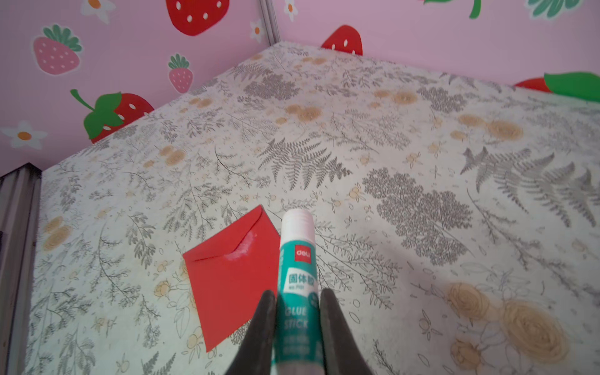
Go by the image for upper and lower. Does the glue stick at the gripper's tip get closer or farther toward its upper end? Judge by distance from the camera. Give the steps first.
Ends: upper (298,208); lower (297,374)
Axis, lower to upper (right, down, forward): (0.00, -0.56, 0.83)
Result: Farther.
